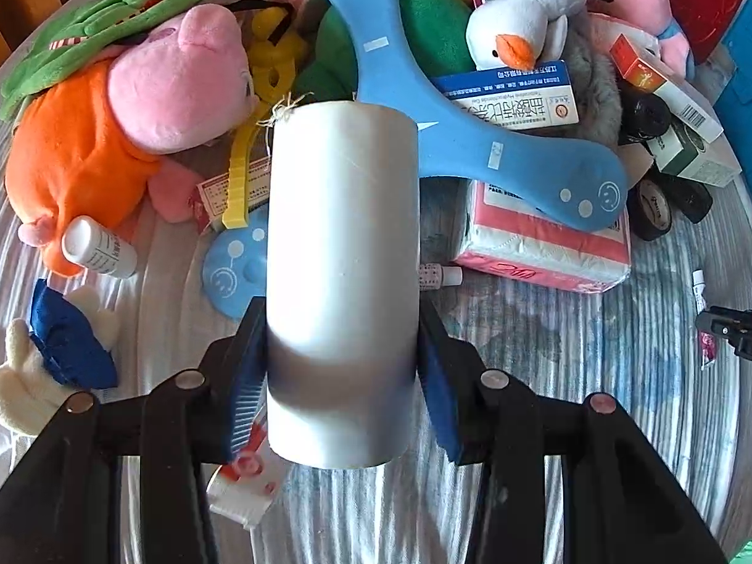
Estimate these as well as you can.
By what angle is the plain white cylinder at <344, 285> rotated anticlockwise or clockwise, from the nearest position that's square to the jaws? Anticlockwise by 1°.
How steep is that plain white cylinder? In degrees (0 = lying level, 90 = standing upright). 21°.
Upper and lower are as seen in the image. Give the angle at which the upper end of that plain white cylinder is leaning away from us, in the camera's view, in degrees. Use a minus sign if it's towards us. -7
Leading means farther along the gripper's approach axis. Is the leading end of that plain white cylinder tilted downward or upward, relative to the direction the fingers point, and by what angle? Upward by 69°.
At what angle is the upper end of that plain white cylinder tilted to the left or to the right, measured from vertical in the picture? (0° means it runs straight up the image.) To the left by 1°.
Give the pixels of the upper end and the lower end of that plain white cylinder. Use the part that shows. <342, 101> and <346, 468>
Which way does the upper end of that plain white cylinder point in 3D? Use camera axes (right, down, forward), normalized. x=-0.01, y=-1.00, z=-0.09
